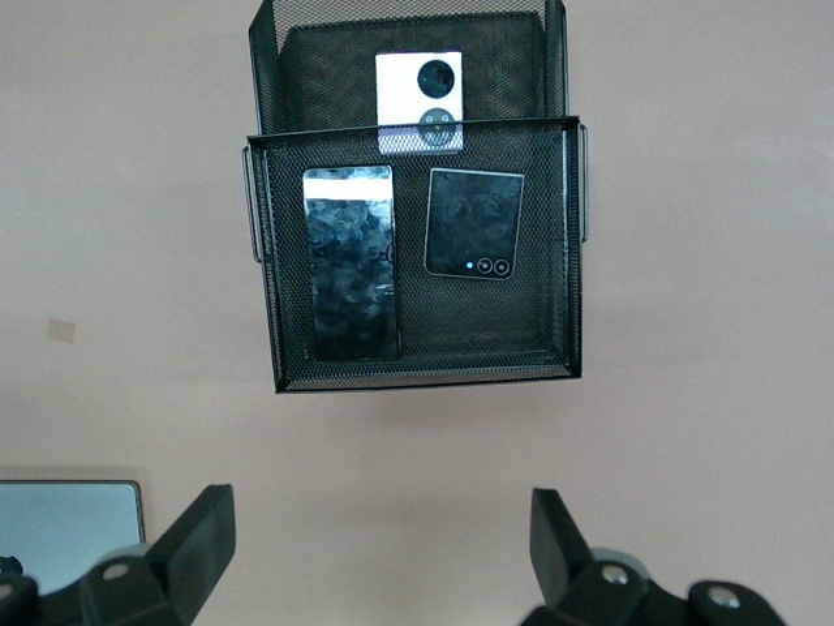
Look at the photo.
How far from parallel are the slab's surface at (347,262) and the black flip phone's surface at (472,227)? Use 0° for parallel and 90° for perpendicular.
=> 0°.
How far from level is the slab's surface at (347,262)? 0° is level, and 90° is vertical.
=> 3°.
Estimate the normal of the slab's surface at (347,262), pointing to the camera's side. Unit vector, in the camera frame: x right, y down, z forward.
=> (-0.04, 0.19, -0.98)
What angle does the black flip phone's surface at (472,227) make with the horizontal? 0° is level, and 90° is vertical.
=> 2°.
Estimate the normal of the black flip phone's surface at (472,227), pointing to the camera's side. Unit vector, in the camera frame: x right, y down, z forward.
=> (-0.04, 0.18, -0.98)
